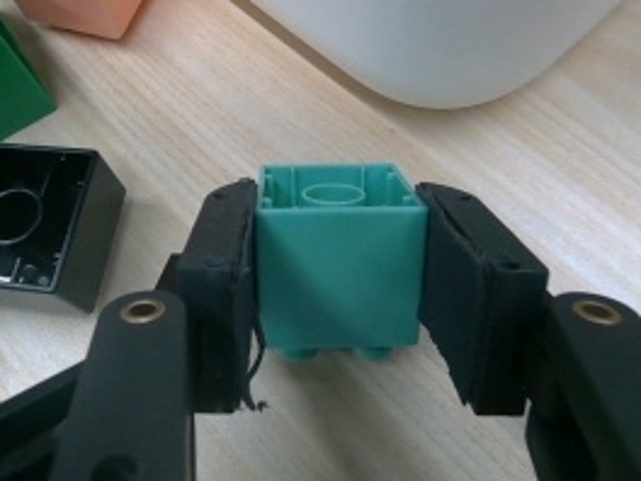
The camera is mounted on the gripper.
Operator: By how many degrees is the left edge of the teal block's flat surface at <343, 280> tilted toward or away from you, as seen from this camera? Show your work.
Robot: Normal (right, down, forward): x=0.07, y=0.36, z=-0.93
Result: 7 deg toward me
